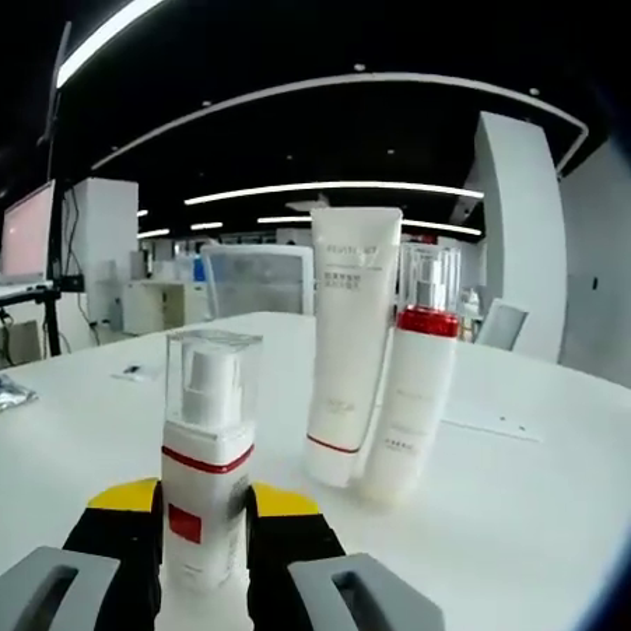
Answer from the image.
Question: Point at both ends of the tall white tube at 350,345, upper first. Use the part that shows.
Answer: 354,205 and 324,483

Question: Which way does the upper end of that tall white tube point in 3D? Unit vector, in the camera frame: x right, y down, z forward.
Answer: x=0.07, y=-0.99, z=-0.08

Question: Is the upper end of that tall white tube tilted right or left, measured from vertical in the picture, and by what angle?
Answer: Right by 6 degrees

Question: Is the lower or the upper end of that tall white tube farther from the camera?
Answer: The lower end

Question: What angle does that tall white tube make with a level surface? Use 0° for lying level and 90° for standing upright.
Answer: 87 degrees

